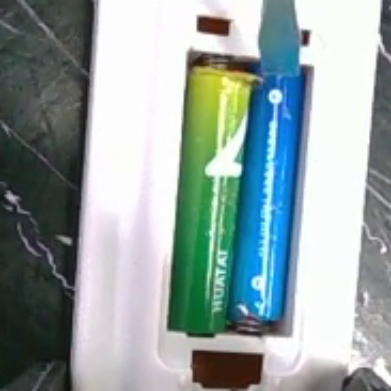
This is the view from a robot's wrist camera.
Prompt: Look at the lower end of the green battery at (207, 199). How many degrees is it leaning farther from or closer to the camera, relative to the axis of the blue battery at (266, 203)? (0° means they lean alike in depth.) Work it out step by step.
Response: Ends: lower (193, 334); upper (221, 60)
Axis, upper to lower (right, down, forward): [-0.10, 0.99, 0.00]
Other ends: lower (256, 332); upper (276, 71)
Other axis, upper to lower: [-0.06, 1.00, 0.03]
Result: closer to the camera by 2°

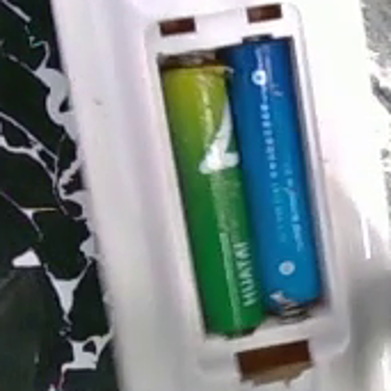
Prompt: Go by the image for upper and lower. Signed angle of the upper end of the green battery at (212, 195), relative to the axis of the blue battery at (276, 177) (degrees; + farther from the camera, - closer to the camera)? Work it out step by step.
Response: Ends: upper (191, 56); lower (233, 335)
Axis, lower to upper (right, down, forward): [-0.15, -0.97, -0.19]
Other ends: upper (253, 39); lower (298, 315)
Other axis, lower to upper: [-0.18, -0.96, -0.21]
Result: 1

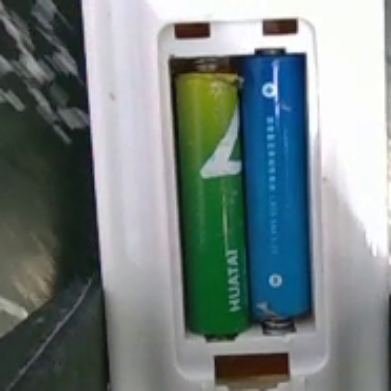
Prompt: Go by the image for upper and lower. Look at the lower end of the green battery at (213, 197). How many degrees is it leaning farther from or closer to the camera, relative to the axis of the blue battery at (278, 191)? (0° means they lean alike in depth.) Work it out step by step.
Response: Ends: lower (219, 336); upper (206, 59)
Axis, upper to lower (right, down, forward): [0.05, 0.99, 0.15]
Other ends: lower (284, 329); upper (272, 53)
Other axis, upper to lower: [0.06, 0.99, 0.15]
Result: 0°

